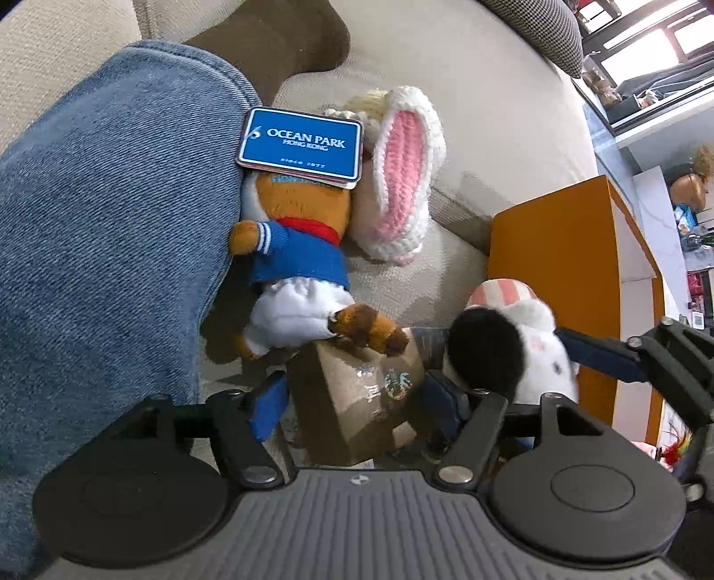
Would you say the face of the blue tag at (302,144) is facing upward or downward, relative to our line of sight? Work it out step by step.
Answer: Normal (right, down, forward): (0.35, -0.18, -0.92)
Result: upward
